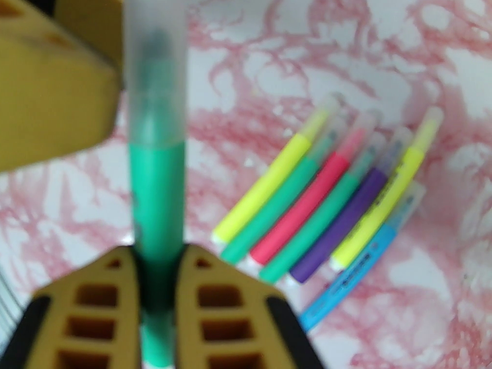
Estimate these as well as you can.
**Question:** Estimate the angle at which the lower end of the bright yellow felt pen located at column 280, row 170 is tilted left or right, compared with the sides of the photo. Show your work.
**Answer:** Ends: lower column 216, row 243; upper column 336, row 91
Result: Left by 38 degrees

